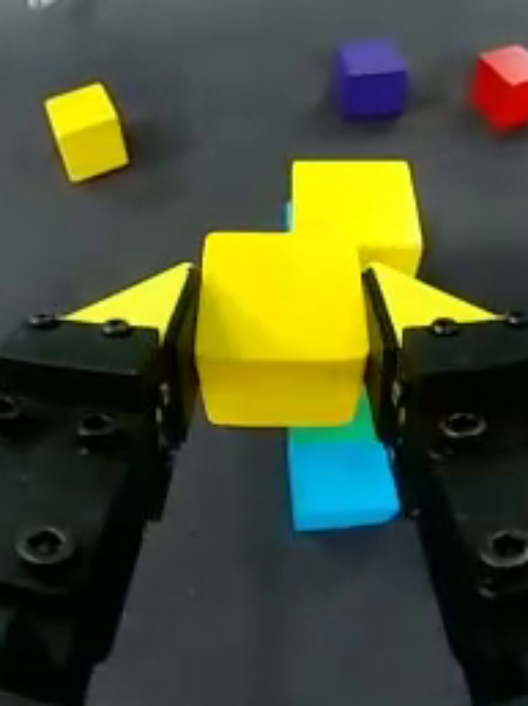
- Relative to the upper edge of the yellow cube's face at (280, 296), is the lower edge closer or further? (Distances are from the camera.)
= Closer.
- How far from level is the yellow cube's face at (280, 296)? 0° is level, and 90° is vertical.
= 8°.
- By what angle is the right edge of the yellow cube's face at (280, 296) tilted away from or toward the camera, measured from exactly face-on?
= Away by 5°.
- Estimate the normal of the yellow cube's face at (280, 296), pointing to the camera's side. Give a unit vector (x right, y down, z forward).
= x=0.04, y=-0.56, z=-0.83
